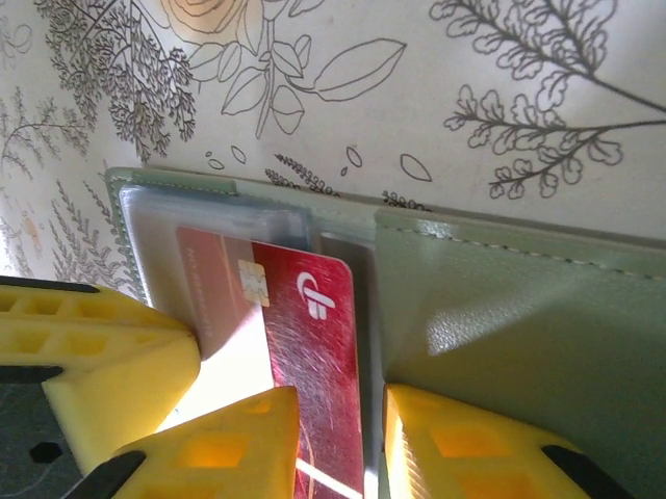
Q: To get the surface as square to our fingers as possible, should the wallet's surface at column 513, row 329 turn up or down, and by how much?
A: turn it down by 2 degrees
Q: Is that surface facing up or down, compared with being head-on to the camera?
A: down
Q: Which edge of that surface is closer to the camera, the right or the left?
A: the right edge
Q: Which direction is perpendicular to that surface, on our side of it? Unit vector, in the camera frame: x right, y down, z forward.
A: x=-0.57, y=0.33, z=-0.75
